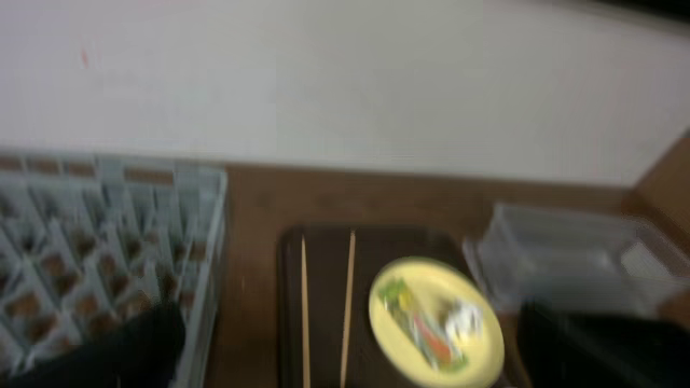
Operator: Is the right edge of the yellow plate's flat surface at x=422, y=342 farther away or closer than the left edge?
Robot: Farther away.
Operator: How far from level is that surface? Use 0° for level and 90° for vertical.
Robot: 1°.
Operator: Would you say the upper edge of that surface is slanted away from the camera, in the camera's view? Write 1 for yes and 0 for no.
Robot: 1
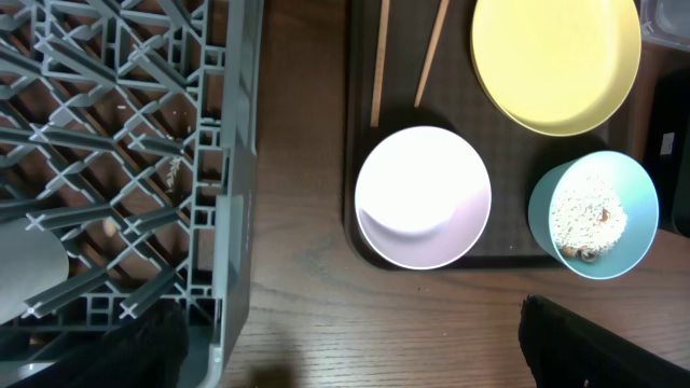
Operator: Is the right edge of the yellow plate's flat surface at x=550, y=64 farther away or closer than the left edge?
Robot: Farther away.
